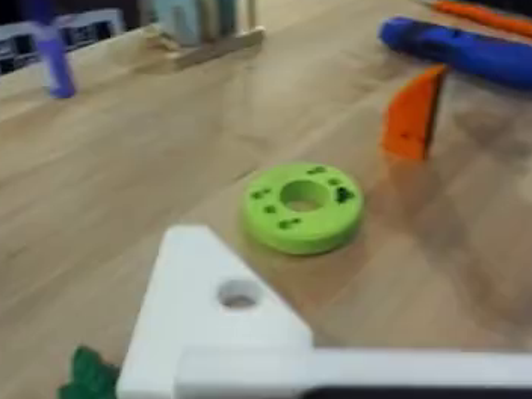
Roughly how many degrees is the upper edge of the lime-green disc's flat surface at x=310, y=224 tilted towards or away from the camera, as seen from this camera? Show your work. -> Normal (right, down, forward): [-0.05, -0.75, -0.66]
Result: 46° away
